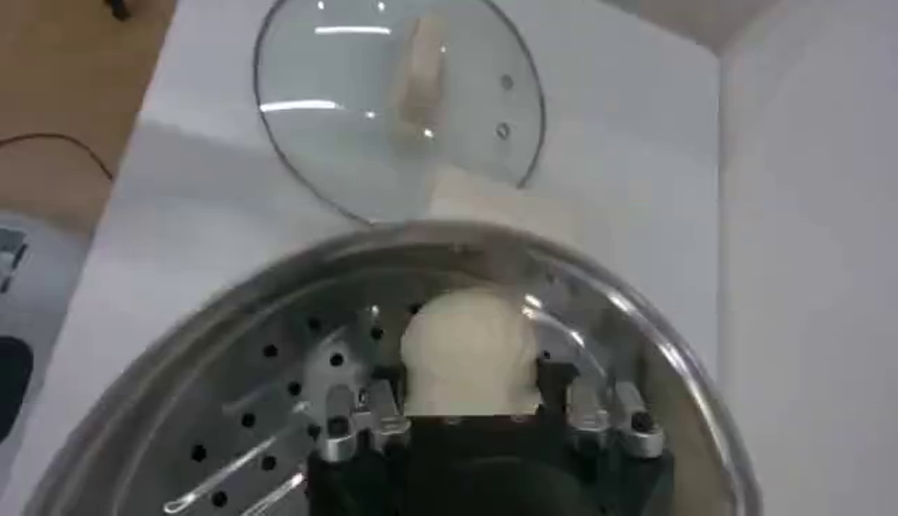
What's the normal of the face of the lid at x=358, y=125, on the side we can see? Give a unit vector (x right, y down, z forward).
(0.26, -0.26, -0.93)

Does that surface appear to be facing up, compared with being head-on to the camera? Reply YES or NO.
YES

